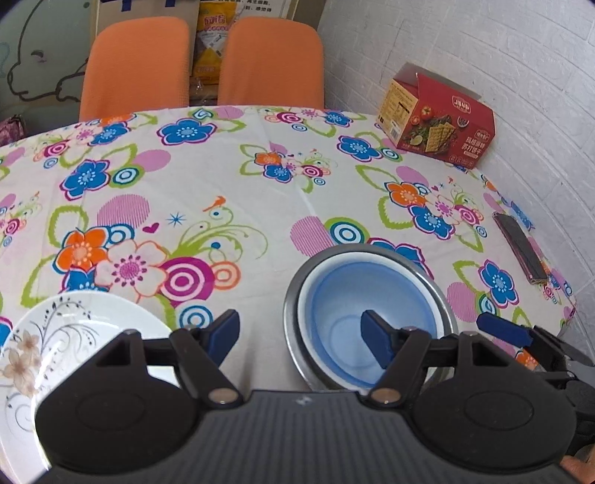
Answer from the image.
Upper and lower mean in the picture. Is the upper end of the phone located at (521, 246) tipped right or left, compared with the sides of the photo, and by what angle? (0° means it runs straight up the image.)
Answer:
30 degrees left
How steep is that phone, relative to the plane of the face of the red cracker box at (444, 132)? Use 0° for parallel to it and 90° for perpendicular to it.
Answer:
88 degrees
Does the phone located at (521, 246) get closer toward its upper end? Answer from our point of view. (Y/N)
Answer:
N
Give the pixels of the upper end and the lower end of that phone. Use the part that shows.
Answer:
(498, 209) and (542, 285)
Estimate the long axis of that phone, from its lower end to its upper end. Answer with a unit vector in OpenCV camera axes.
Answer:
[-0.11, -0.77, 0.62]
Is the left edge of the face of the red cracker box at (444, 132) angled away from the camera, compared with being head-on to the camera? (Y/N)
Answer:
N
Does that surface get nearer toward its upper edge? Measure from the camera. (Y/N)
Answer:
Y
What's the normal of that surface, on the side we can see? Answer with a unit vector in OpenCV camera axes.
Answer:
[0.11, 0.76, -0.65]
